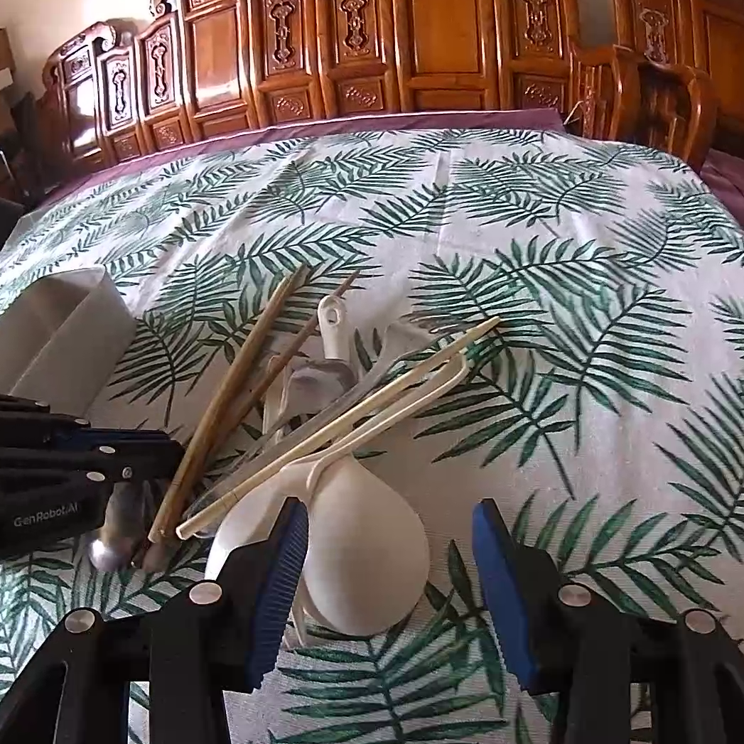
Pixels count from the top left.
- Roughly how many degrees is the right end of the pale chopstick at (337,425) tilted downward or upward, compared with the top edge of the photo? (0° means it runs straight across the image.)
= 34 degrees up.
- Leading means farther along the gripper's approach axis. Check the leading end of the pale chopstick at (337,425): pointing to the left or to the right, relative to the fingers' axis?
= Right.
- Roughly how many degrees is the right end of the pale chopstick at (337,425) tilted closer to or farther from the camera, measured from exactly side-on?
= 21 degrees farther.
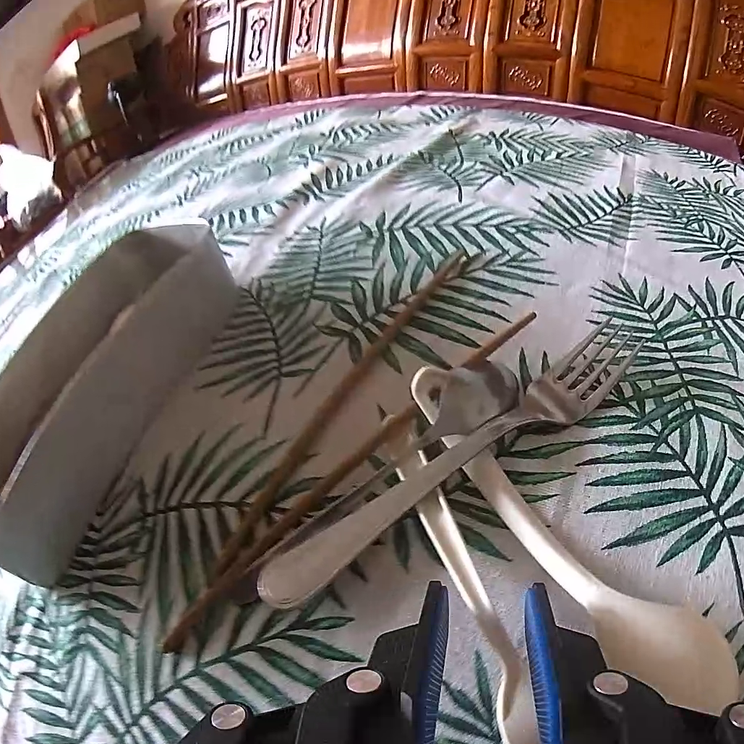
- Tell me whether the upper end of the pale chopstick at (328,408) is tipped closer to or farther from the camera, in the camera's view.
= Farther.
